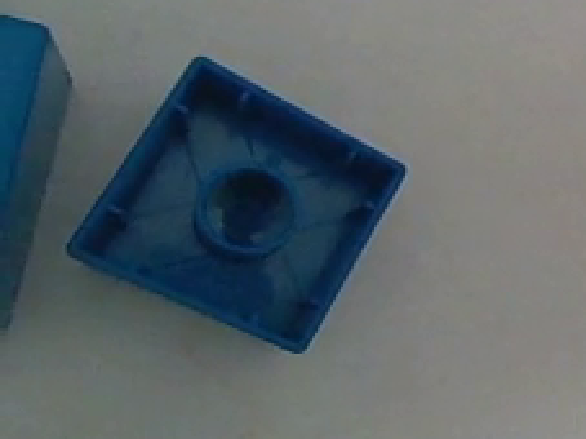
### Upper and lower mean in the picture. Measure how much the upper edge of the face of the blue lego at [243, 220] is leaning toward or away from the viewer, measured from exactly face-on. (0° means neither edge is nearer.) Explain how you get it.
Normal (right, down, forward): [0.08, -0.09, -0.99]
Result: away from the viewer by 5 degrees

